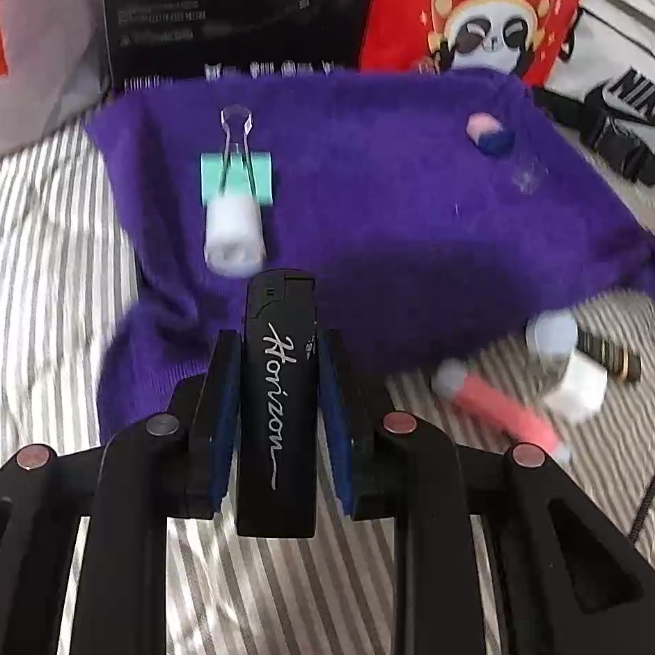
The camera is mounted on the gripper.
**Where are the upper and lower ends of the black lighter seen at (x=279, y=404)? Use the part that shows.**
(x=283, y=269) and (x=273, y=537)

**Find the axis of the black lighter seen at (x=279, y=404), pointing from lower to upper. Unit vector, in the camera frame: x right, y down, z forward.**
(-0.02, -0.93, 0.36)

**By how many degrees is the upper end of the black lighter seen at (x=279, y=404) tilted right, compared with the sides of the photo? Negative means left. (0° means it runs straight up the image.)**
2

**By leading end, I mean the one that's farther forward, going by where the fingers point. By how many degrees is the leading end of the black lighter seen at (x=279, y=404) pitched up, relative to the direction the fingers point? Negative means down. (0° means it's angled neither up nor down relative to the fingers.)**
41

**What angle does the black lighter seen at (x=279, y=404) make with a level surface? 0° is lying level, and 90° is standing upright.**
6 degrees

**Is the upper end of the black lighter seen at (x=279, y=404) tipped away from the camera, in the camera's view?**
Yes

